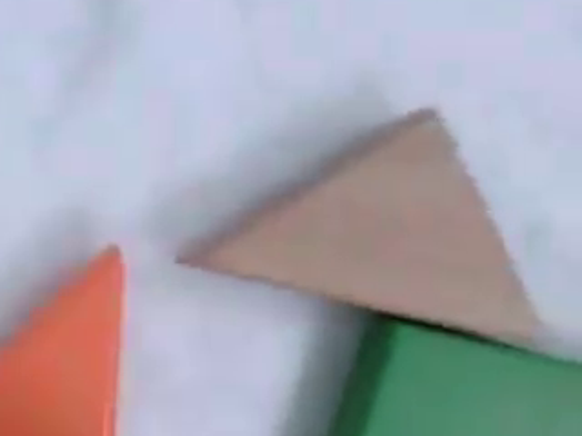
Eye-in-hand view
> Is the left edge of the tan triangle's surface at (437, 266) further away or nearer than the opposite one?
nearer
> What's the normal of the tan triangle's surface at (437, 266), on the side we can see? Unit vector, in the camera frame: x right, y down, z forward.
x=0.35, y=-0.01, z=-0.94
